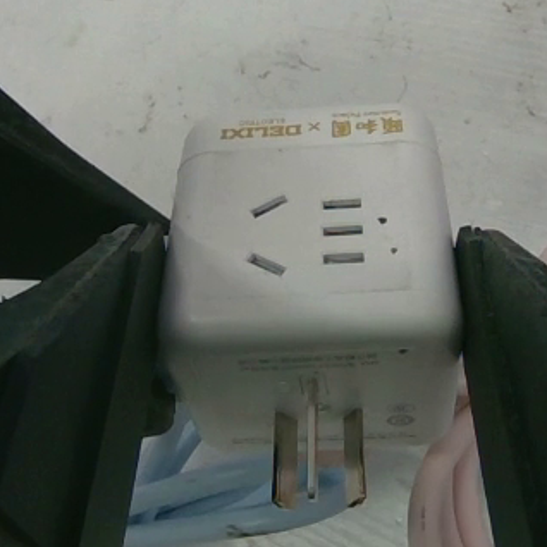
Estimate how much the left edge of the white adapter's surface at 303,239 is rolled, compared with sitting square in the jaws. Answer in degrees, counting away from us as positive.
5
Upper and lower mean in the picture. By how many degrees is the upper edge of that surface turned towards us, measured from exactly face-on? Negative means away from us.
-35
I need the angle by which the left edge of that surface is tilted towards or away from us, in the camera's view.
away from us by 7°
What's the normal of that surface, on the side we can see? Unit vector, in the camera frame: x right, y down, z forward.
x=-0.13, y=-0.53, z=-0.84
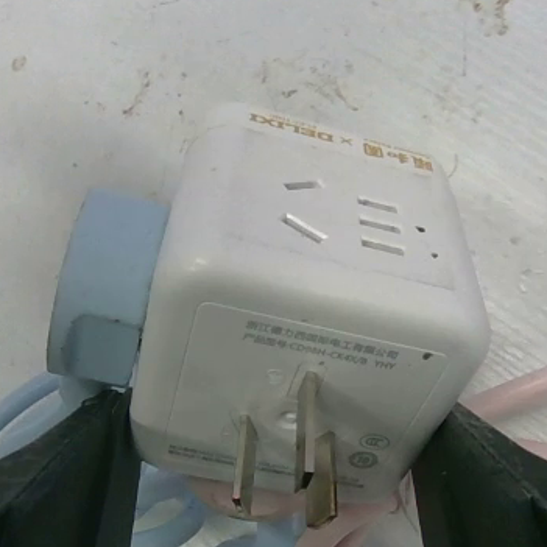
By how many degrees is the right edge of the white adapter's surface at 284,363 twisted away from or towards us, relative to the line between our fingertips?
towards us by 1°
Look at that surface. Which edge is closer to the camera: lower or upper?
the upper edge
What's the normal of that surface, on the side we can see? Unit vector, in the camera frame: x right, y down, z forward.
x=-0.04, y=0.57, z=-0.82
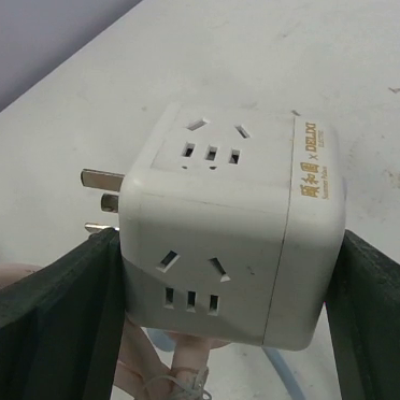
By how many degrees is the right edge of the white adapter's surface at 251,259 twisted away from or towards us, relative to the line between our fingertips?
towards us by 8°
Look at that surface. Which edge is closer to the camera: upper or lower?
the upper edge
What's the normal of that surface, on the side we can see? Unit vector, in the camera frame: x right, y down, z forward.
x=-0.20, y=0.51, z=-0.83
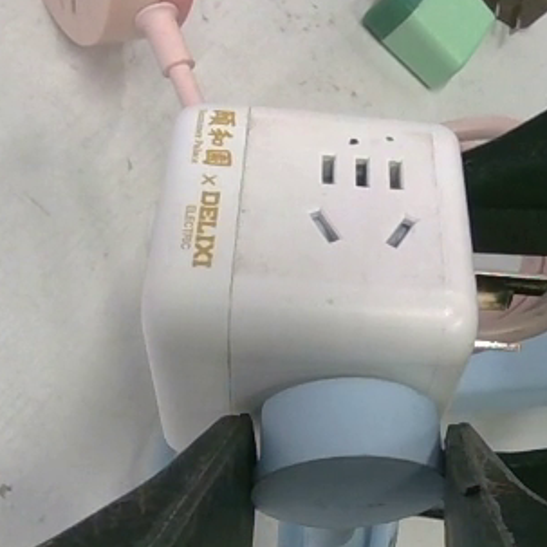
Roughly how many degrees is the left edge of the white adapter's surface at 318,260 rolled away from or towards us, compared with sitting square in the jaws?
towards us by 8°
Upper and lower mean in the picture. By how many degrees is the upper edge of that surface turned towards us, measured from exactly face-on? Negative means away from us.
-36
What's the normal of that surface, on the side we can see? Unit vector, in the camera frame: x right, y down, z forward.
x=0.03, y=-0.58, z=-0.82
